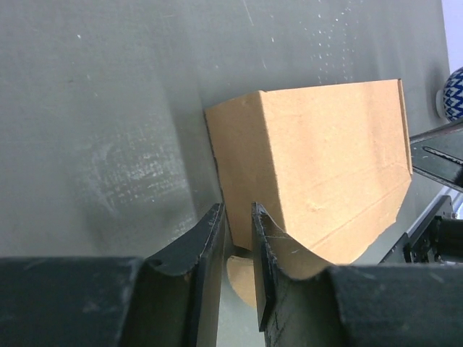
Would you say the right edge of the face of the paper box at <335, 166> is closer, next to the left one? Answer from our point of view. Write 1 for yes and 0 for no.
0
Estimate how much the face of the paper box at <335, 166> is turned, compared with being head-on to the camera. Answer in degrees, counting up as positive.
2
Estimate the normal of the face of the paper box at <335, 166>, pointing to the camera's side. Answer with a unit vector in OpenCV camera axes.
(0.62, 0.00, -0.79)
